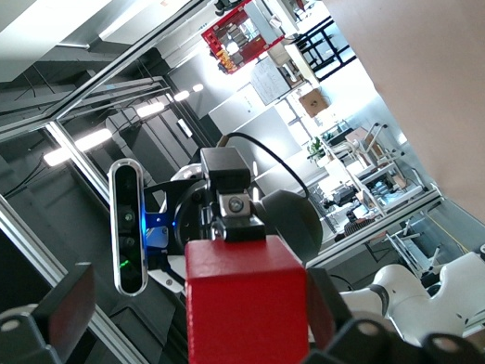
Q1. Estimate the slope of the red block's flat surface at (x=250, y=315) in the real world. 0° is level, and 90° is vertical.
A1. 77 degrees.

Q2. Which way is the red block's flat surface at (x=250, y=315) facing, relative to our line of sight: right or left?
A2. Right.

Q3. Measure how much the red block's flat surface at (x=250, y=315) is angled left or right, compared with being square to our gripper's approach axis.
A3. Right by 4 degrees.

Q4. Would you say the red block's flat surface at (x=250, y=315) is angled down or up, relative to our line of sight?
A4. Down.

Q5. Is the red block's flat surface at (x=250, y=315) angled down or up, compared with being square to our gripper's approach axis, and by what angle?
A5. Up by 5 degrees.

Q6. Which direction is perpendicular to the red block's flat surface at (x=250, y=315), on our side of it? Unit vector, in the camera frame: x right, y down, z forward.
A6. [0.12, 0.14, -0.98]

